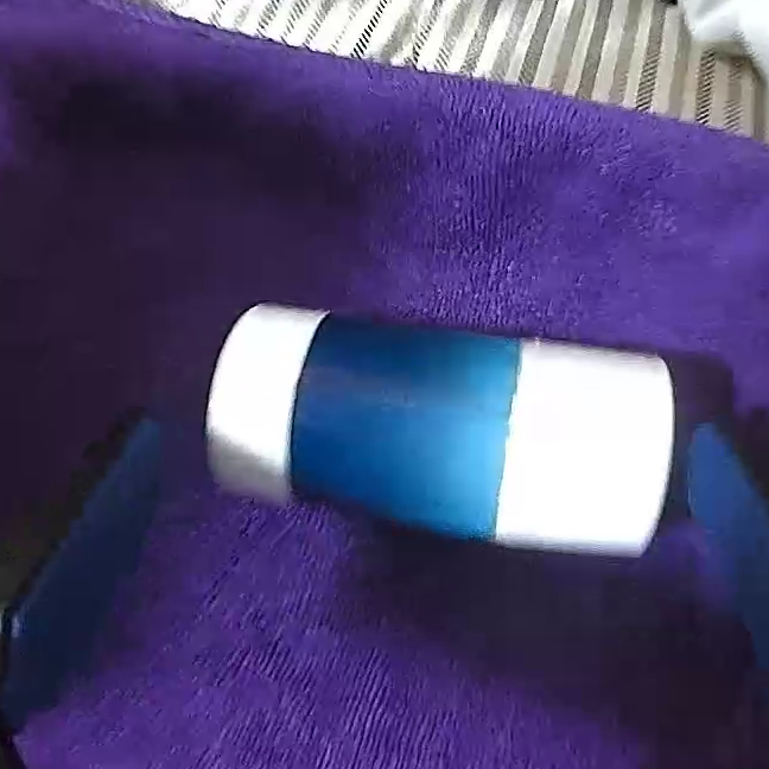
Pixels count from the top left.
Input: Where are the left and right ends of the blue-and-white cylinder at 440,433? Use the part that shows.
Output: 212,382 and 671,470
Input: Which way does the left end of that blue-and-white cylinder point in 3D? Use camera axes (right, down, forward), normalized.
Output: (-0.97, -0.19, 0.16)
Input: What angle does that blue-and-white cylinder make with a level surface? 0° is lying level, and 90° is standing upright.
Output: 0 degrees
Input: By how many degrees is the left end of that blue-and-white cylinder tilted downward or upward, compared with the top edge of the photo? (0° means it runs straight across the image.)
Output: 11 degrees up
